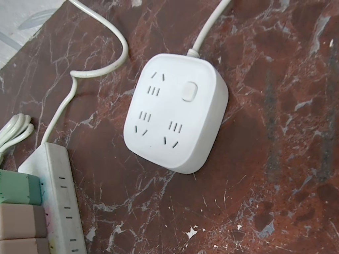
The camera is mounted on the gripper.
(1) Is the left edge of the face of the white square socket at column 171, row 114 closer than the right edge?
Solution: Nope
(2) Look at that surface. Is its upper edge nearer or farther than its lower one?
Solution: Farther
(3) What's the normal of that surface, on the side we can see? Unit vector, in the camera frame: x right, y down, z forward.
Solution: x=-0.62, y=-0.32, z=-0.72
